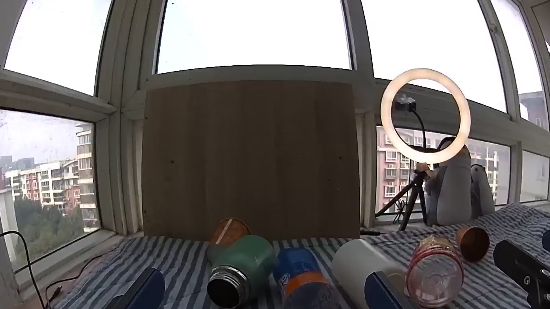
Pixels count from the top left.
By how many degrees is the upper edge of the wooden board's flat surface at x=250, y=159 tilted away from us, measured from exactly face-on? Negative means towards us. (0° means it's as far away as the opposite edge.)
6
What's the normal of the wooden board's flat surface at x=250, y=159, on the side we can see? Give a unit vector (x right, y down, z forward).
[0.03, -0.12, -0.99]
